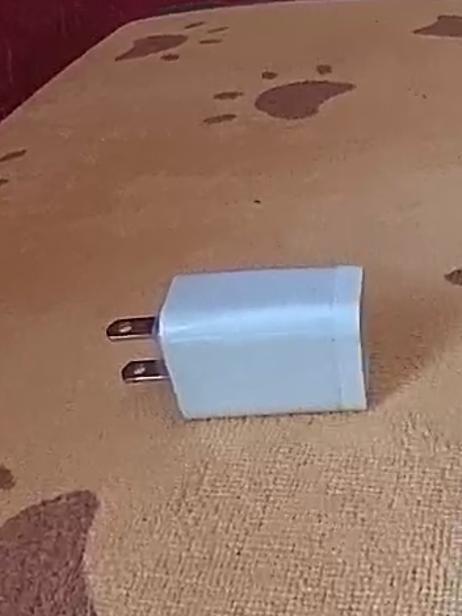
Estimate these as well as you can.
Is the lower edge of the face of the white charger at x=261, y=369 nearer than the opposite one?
Nope.

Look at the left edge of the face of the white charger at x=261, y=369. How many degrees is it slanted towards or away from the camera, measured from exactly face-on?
9 degrees away from the camera.

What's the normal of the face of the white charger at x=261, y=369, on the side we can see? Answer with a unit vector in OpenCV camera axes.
x=-0.16, y=0.61, z=-0.78

